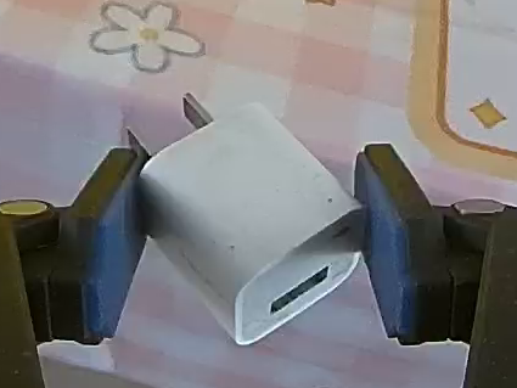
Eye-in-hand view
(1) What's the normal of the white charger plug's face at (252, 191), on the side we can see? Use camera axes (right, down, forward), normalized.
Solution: x=-0.06, y=-0.51, z=-0.86
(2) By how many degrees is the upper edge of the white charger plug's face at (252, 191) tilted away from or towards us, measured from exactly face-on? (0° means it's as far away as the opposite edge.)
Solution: 31° away.
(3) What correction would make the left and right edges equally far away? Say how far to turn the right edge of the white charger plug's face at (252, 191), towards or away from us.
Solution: Turn it 4° away from us.
